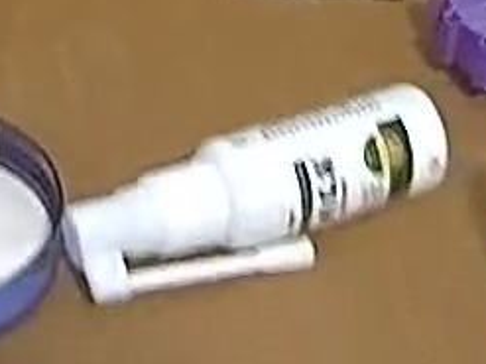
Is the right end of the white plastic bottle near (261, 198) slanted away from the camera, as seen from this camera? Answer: yep
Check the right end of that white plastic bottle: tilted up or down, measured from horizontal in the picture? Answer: up
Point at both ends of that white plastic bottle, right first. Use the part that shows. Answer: (442, 118) and (76, 271)
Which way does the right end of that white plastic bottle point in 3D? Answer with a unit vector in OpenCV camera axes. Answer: [0.90, -0.37, 0.25]
